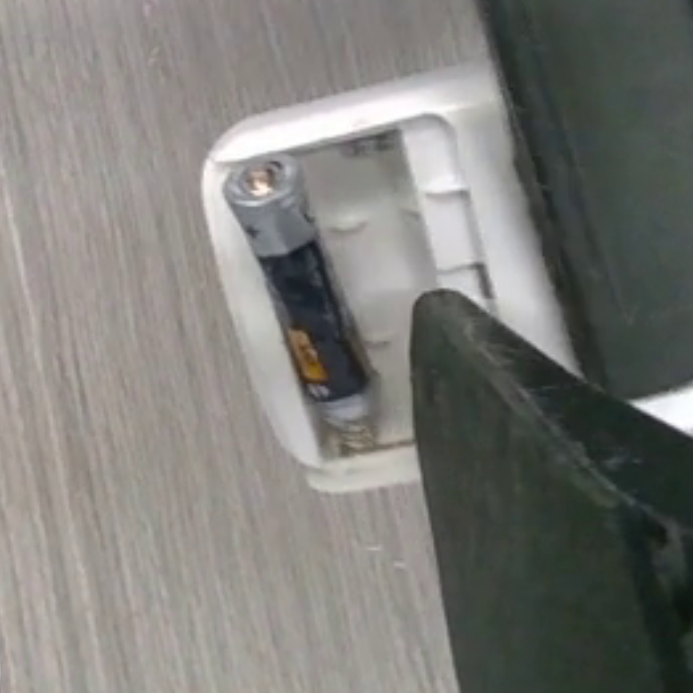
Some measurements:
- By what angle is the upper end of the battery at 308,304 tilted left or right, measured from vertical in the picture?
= 20 degrees left
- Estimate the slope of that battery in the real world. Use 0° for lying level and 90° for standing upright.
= 33 degrees
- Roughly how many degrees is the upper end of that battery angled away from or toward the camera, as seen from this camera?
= 36 degrees toward the camera
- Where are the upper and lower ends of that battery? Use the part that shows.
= 257,161 and 361,451
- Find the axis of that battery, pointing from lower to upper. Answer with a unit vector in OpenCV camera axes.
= x=-0.26, y=-0.75, z=-0.61
